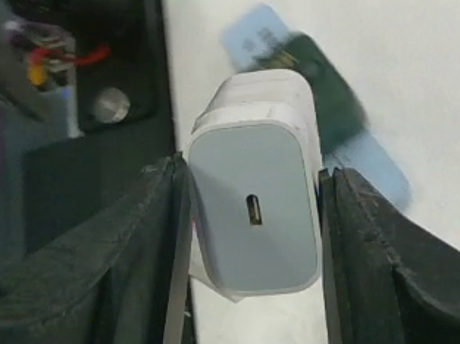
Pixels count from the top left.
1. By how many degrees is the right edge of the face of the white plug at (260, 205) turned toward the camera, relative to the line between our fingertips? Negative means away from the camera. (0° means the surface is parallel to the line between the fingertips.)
7
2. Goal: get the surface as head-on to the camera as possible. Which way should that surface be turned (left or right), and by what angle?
turn it 9° right
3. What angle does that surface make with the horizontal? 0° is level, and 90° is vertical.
36°
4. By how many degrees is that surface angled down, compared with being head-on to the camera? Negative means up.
24
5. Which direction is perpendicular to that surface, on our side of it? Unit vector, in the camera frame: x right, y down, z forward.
[-0.18, 0.35, -0.92]
